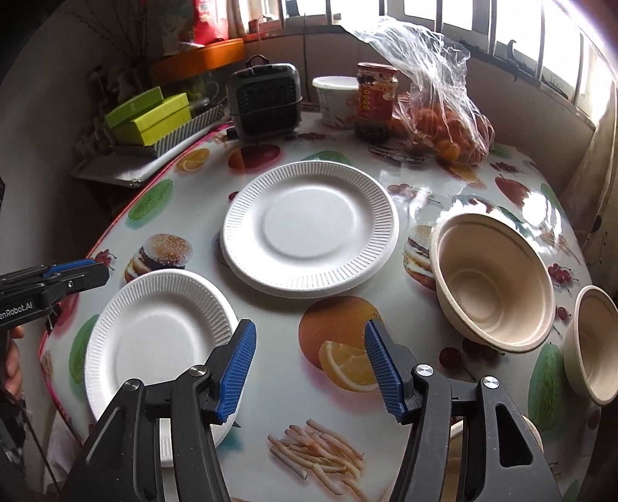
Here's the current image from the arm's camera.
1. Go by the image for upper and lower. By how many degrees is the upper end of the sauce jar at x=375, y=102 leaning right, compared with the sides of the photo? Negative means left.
4
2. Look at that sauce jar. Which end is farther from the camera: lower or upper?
lower
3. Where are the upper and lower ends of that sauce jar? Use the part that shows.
x=377, y=63 and x=372, y=142
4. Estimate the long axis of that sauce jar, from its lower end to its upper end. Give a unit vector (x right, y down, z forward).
(-0.06, -0.63, -0.77)
